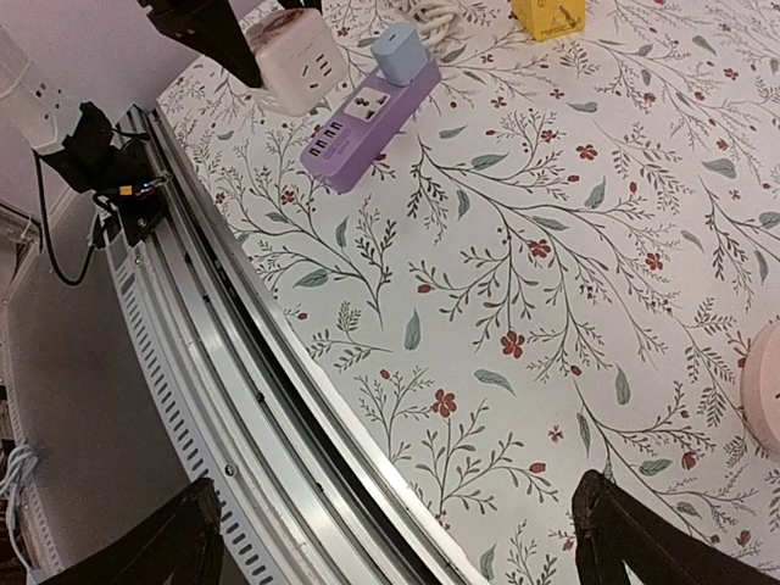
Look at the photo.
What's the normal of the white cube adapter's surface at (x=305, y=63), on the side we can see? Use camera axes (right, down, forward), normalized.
x=0.74, y=0.45, z=-0.51
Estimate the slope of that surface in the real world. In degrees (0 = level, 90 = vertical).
84 degrees
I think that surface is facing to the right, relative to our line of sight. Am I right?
Yes
